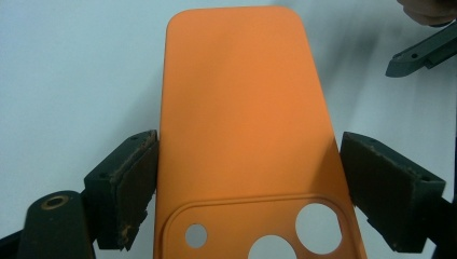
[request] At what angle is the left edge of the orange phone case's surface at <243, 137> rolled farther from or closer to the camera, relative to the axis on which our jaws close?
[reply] 0 degrees
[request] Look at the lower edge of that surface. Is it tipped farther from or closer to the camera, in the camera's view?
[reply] closer
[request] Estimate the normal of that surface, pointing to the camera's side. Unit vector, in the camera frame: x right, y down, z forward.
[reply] [0.00, -0.41, -0.91]
